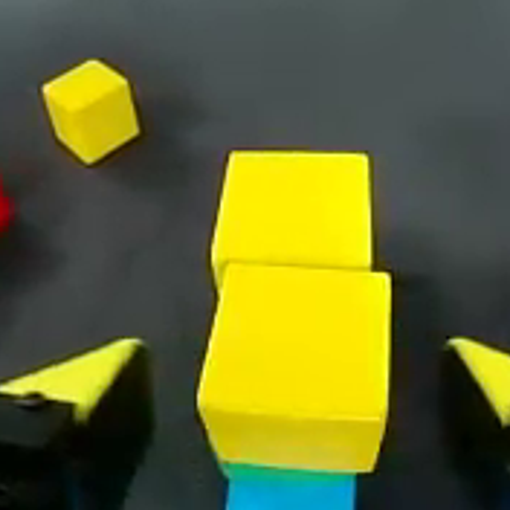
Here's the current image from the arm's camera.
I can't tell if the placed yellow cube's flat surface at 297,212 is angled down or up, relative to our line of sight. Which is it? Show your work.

Normal (right, down, forward): (-0.07, -0.60, -0.79)
Result: Up.

